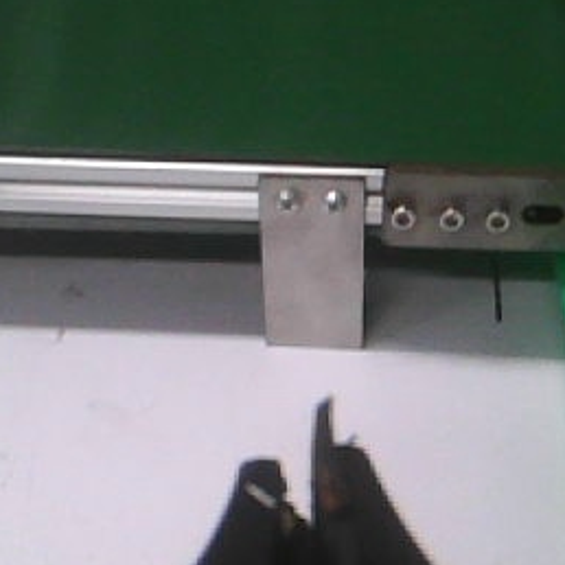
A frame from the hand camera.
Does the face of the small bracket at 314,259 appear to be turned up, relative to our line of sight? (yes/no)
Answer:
No
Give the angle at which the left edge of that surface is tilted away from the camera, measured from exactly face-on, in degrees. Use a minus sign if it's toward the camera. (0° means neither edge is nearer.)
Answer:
5
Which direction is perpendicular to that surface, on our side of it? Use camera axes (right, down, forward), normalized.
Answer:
(-0.10, 0.60, -0.79)
